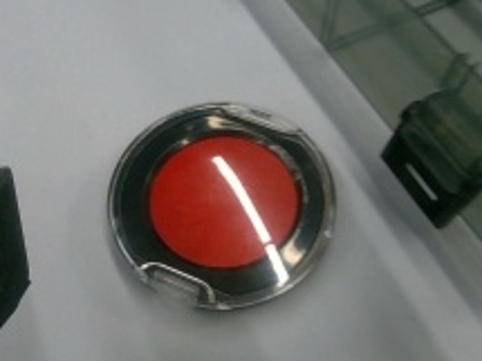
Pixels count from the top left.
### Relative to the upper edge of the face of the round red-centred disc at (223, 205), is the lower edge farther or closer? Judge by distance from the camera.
Closer

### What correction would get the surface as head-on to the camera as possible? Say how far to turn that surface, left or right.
Turn it right by 2 degrees

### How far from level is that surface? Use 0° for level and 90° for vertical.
1 degree

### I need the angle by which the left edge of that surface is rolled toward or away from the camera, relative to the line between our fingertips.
Away from the camera by 1 degree

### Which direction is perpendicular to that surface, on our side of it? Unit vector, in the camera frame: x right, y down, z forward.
[0.01, -0.48, -0.88]

